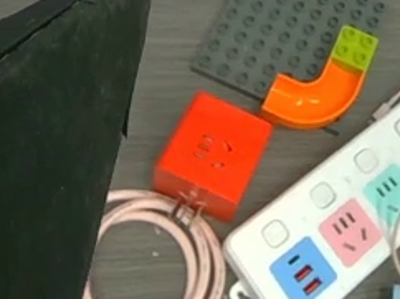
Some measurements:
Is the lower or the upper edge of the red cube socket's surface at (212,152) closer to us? Lower
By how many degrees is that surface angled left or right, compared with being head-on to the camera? Right by 7 degrees
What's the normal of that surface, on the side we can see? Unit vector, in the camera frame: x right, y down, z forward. (0.09, -0.30, -0.95)
